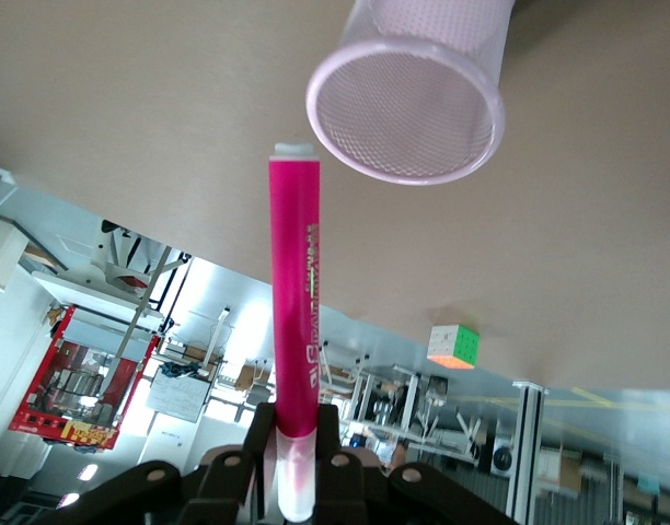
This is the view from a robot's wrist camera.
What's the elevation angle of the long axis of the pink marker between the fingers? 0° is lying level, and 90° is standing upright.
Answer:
52 degrees
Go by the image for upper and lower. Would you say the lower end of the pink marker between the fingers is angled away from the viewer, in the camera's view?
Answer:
Yes
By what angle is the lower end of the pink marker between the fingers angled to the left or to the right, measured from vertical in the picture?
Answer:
Right by 1 degree
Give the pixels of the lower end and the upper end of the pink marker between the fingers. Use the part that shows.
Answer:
(301, 521) and (293, 144)
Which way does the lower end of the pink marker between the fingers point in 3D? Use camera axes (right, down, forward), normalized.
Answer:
x=0.00, y=0.98, z=0.22
